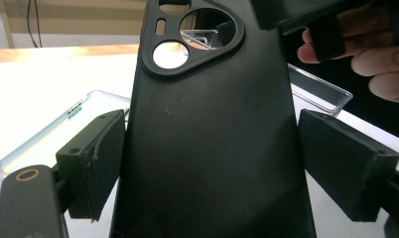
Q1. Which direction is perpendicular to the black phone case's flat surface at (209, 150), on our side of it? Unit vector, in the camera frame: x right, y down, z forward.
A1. (0.06, -0.37, -0.93)

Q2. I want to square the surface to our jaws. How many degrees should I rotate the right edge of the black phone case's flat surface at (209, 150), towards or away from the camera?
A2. Turn it 1 degree towards the camera

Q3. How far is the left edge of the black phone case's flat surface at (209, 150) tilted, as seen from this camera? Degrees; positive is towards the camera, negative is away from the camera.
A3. 6

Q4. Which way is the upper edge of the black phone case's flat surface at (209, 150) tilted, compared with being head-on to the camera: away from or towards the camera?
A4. Away from the camera

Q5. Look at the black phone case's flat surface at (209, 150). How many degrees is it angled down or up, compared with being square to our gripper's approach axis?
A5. 40 degrees up

